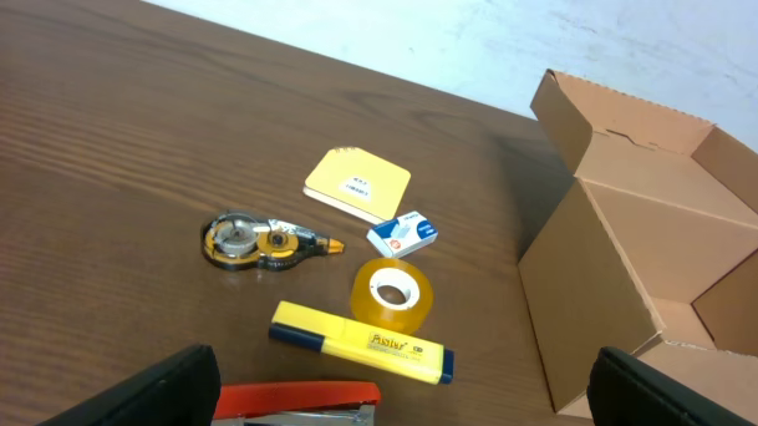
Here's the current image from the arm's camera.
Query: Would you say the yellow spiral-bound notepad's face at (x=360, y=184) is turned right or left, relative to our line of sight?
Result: right
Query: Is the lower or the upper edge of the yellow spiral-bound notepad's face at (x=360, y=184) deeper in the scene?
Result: upper
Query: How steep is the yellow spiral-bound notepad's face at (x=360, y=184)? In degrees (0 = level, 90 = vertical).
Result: 2 degrees
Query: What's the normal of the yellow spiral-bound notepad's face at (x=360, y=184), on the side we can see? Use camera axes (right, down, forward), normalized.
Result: (0.27, -0.70, -0.66)
